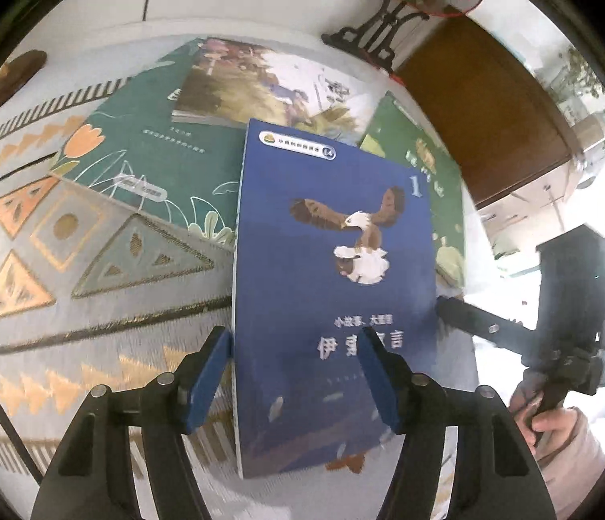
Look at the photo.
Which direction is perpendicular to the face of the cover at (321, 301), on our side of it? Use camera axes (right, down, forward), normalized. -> x=0.39, y=-0.20, z=-0.90
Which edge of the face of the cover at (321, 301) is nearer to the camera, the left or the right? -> Left.
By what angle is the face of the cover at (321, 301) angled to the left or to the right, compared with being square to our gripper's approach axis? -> 22° right.
